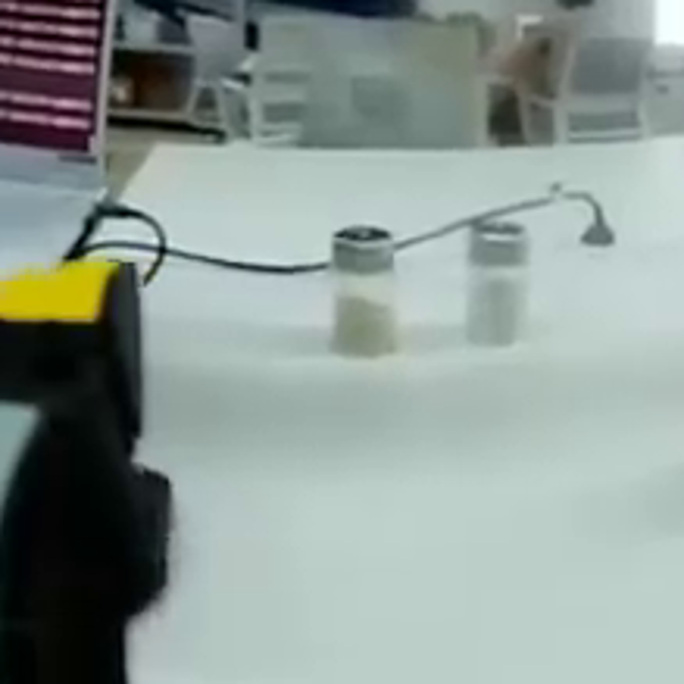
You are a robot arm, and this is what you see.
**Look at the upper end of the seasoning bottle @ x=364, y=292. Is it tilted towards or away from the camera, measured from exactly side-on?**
towards the camera

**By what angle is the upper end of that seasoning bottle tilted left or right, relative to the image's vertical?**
3 degrees left

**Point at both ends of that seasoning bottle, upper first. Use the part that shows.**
x=361, y=229 and x=367, y=354

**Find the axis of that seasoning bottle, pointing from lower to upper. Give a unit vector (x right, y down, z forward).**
[-0.04, -0.88, -0.48]

